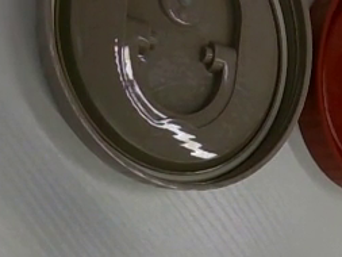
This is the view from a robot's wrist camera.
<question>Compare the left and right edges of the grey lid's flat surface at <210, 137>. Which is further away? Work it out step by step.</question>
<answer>Normal (right, down, forward): (0.42, -0.10, -0.90)
Result: right</answer>
